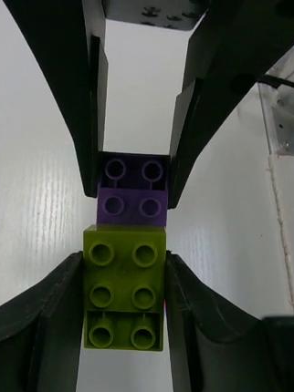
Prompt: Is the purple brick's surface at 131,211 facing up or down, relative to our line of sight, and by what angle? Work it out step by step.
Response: Normal (right, down, forward): x=0.00, y=0.06, z=-1.00
Result: down by 6°

